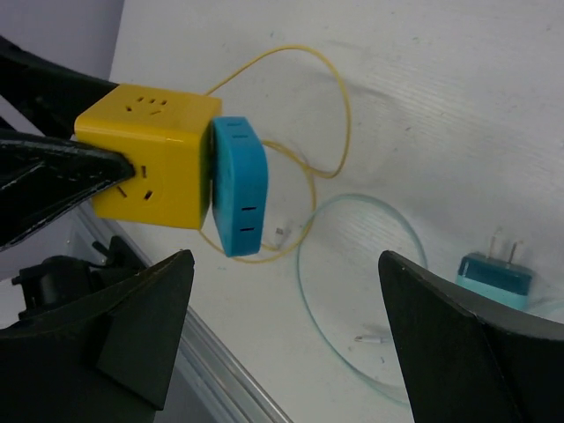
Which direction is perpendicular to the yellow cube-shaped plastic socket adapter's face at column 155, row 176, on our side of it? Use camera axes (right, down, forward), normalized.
[-0.02, 0.56, -0.83]
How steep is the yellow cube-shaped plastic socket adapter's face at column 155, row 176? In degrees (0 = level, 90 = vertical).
49°.
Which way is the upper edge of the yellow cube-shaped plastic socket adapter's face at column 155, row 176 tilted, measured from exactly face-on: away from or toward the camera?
Toward the camera.
